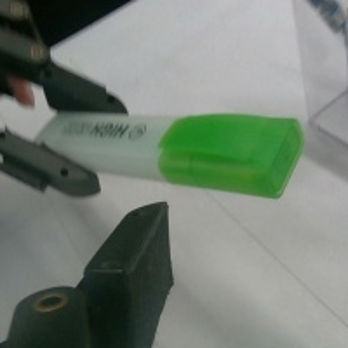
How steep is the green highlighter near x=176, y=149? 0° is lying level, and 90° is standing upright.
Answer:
8 degrees
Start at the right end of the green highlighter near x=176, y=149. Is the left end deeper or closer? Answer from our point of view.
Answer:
deeper
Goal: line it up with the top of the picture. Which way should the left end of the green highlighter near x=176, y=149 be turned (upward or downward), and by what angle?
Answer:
turn it 5 degrees downward
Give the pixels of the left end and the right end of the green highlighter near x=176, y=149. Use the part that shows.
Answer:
x=39, y=136 and x=300, y=161
